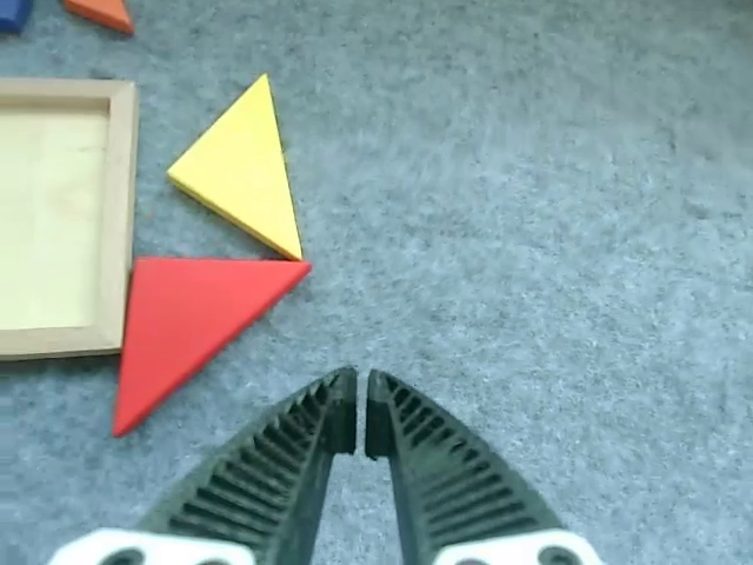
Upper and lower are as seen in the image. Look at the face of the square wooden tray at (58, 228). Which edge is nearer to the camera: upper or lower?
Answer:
The lower edge.
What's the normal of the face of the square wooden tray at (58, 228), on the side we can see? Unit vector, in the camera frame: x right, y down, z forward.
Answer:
x=0.14, y=-0.35, z=-0.93
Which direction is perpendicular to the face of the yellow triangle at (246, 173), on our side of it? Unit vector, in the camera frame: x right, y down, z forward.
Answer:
x=0.14, y=-0.35, z=-0.93
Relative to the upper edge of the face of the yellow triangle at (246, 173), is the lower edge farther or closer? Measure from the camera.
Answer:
Closer.
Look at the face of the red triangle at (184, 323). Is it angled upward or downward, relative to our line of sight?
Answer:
Upward.
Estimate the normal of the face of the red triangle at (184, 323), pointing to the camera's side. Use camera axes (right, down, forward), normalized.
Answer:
x=0.13, y=-0.32, z=-0.94
